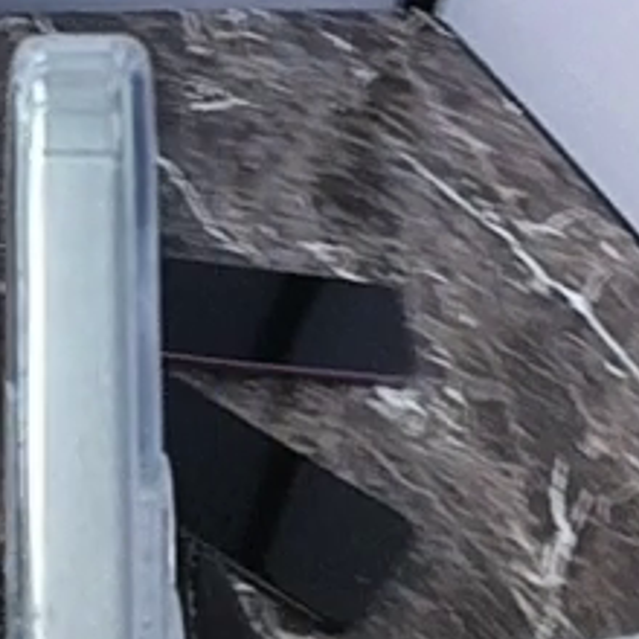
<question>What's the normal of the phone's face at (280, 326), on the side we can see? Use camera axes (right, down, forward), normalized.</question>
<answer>[0.27, -0.68, -0.68]</answer>
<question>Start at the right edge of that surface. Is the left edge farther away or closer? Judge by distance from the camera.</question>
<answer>closer</answer>
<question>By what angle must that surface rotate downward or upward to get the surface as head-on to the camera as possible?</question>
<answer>turn it 44° down</answer>
